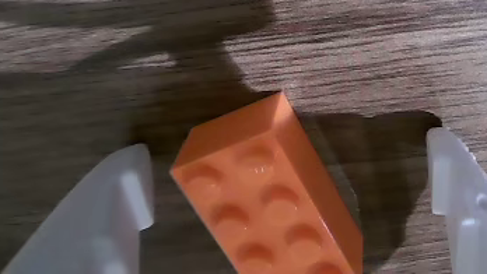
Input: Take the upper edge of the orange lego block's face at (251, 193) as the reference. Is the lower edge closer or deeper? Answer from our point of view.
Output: Deeper
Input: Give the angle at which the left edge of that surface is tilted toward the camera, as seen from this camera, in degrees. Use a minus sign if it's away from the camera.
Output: -10
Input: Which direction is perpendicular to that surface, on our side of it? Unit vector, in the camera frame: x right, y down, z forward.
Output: x=-0.17, y=0.48, z=-0.86
